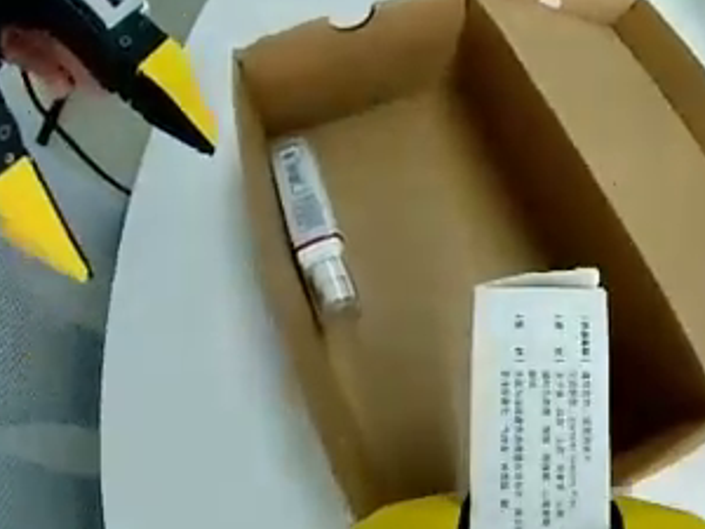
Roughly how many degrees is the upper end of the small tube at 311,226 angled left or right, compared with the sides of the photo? 16° left
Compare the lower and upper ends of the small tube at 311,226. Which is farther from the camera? upper
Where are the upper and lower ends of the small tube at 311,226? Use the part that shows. 288,138 and 339,313
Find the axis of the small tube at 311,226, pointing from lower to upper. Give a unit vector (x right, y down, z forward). x=-0.31, y=-0.87, z=0.39
